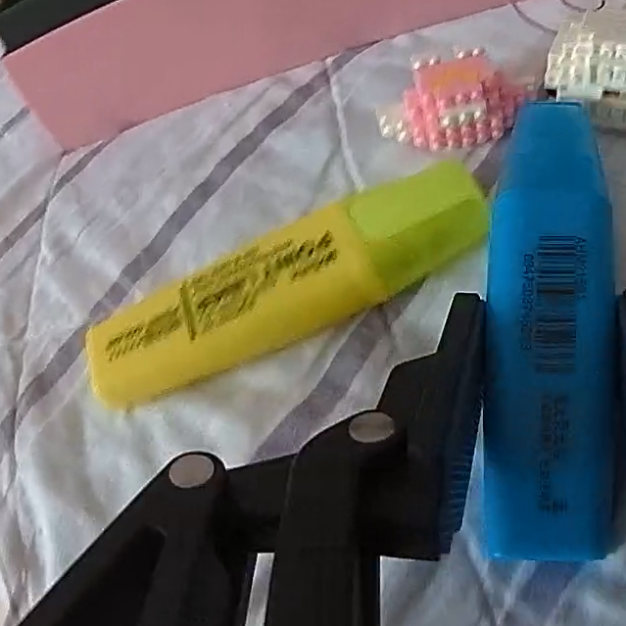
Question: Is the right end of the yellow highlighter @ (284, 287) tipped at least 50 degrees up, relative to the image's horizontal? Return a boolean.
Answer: False

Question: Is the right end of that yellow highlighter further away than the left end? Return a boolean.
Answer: False

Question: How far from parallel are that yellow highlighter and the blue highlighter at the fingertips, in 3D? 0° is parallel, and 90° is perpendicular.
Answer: 59 degrees.

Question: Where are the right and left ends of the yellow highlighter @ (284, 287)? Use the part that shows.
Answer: (485, 192) and (86, 380)

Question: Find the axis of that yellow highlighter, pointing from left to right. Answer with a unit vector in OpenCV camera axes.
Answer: [0.89, -0.43, -0.15]

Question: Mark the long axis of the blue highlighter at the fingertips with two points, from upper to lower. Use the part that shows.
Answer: (556, 100) and (551, 563)

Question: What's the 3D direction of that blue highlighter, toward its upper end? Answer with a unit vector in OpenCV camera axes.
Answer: [0.17, -0.95, 0.25]

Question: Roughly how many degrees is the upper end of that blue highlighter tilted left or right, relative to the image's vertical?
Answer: 1 degree right.

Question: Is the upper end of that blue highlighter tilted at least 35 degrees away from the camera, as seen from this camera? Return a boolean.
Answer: False

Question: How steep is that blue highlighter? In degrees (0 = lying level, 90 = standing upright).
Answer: 10 degrees.

